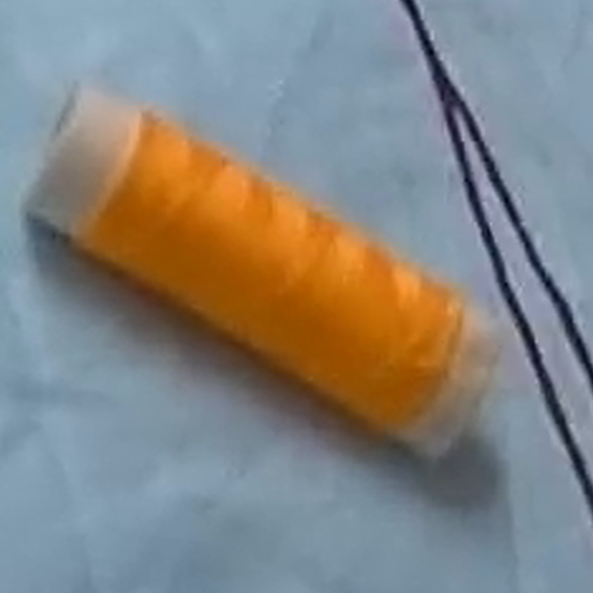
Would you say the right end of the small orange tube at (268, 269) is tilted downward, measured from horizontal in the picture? yes
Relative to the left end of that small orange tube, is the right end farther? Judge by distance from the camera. yes
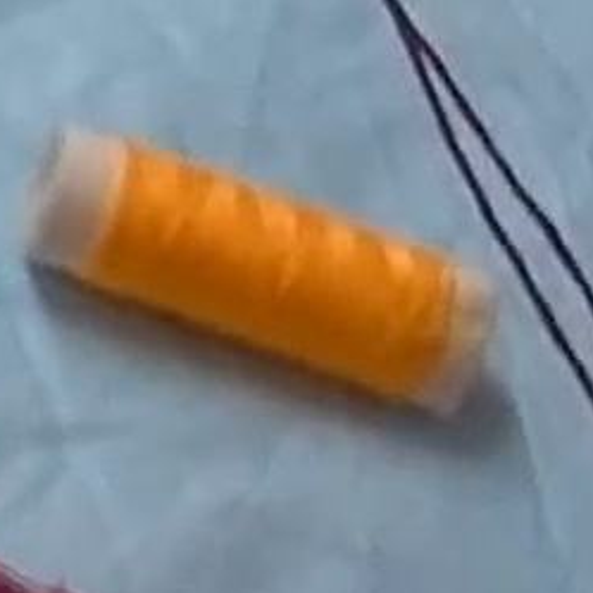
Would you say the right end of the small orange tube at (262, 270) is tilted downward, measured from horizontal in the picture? yes
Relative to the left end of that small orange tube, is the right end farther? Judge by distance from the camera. yes
